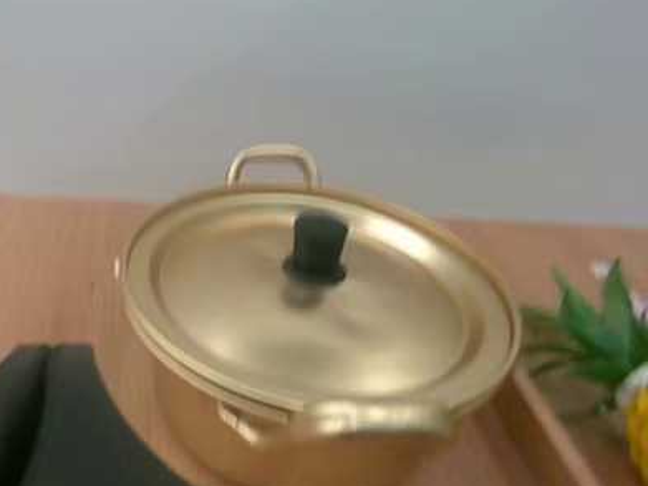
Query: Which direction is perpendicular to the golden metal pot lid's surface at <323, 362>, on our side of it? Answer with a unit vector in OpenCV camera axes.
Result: (0.17, -0.86, -0.48)
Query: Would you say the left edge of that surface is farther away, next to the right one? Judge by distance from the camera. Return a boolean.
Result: false
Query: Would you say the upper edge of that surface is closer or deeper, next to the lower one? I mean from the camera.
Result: deeper
